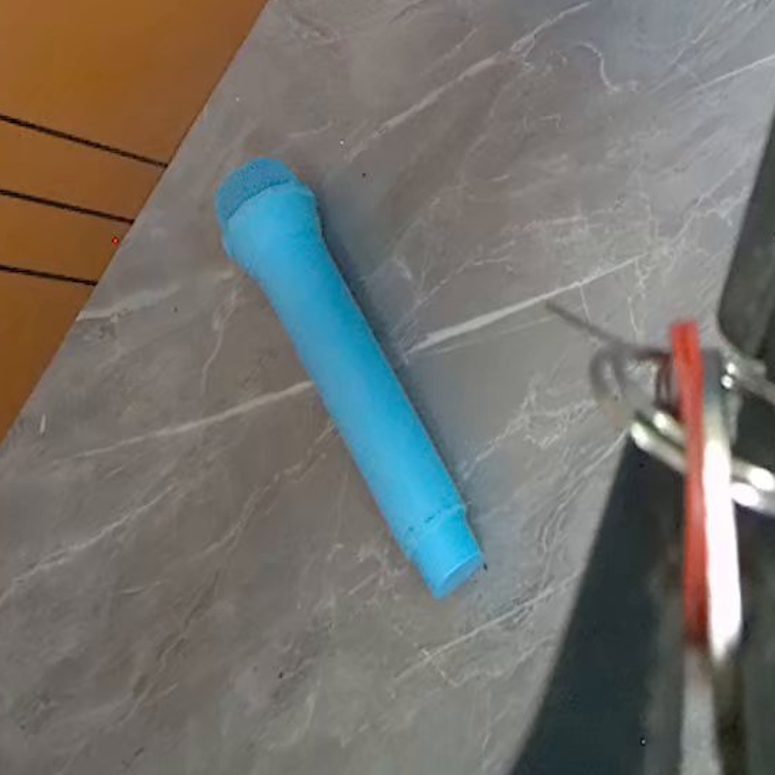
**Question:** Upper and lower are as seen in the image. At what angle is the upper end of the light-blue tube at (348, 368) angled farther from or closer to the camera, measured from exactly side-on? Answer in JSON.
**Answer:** {"direction": "farther", "degrees": 26}

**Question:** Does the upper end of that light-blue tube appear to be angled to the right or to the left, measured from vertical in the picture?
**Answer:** Left

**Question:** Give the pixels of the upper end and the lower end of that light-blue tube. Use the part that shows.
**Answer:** (238, 168) and (465, 582)

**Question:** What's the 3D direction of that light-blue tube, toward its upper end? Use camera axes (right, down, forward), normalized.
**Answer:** [-0.51, -0.76, 0.39]

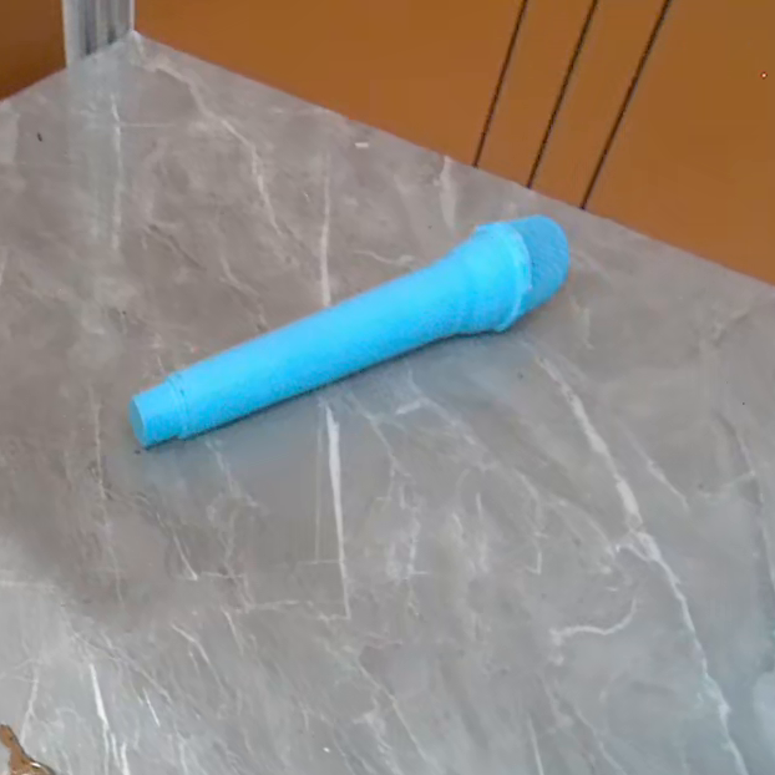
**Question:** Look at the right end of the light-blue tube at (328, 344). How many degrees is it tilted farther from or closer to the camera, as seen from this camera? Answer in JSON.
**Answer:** {"direction": "farther", "degrees": 29}

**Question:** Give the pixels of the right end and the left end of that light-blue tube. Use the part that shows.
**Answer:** (567, 244) and (133, 425)

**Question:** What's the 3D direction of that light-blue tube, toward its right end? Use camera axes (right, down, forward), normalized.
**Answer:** [0.82, -0.28, 0.49]

